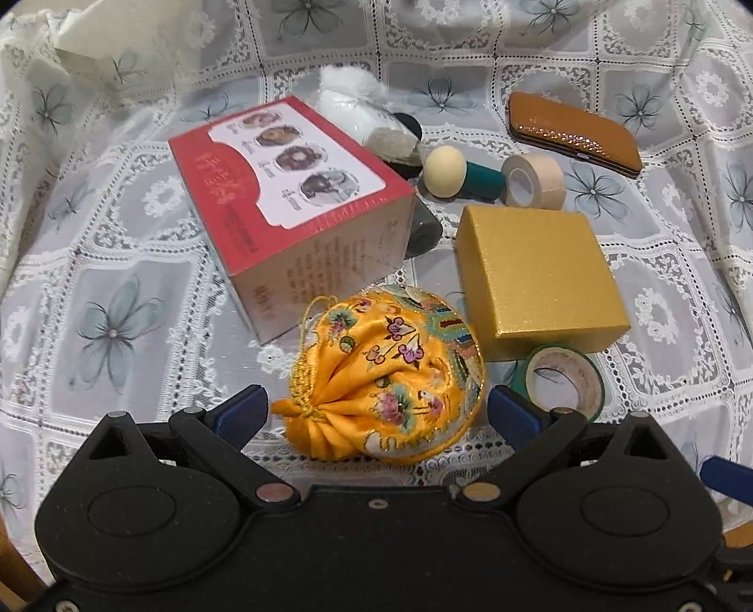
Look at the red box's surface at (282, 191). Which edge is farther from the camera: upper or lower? The upper edge.
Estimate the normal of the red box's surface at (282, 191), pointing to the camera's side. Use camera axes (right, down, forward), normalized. x=0.07, y=-0.52, z=-0.85
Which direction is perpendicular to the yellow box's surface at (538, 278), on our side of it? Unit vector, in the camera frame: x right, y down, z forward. x=0.01, y=-0.47, z=-0.88
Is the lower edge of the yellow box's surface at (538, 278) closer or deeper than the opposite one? Closer.
